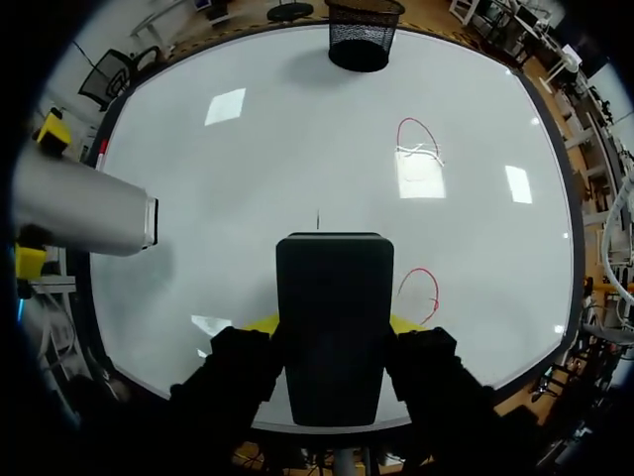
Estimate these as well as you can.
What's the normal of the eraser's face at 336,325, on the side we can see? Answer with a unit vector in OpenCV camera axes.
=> (-0.08, 0.03, -1.00)
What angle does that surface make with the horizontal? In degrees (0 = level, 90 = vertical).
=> 7°
